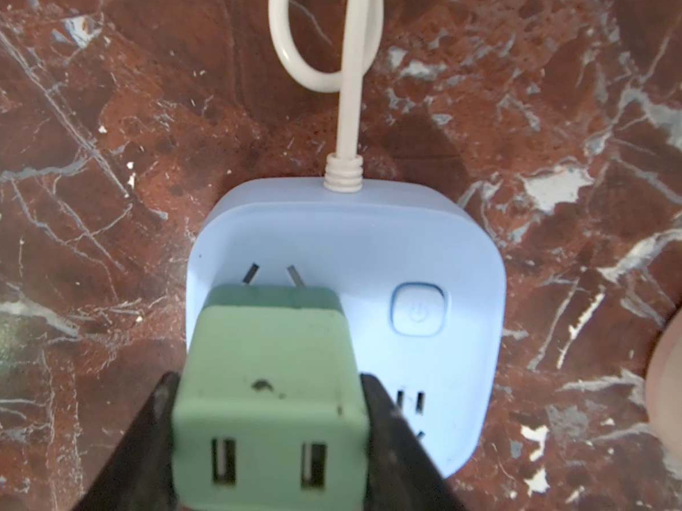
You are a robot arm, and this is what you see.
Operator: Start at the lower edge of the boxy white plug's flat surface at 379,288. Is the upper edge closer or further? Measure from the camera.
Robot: closer
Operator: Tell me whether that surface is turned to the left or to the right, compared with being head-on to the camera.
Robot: to the right
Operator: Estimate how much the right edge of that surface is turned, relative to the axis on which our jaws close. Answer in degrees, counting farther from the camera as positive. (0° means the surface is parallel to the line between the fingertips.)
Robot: -4
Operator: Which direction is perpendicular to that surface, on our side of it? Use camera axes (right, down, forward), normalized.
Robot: (0.12, 0.40, -0.91)
